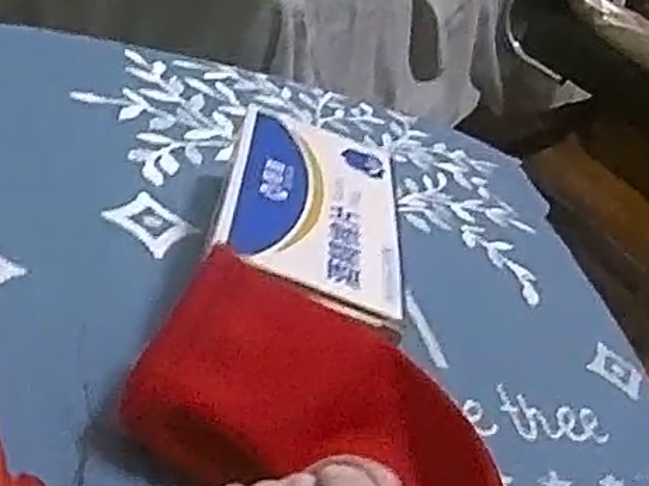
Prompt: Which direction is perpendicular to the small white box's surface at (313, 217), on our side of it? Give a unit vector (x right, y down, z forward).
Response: (0.36, -0.80, -0.48)

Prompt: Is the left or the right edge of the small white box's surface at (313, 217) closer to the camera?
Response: Left

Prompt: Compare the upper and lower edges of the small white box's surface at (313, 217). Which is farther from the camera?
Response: Upper

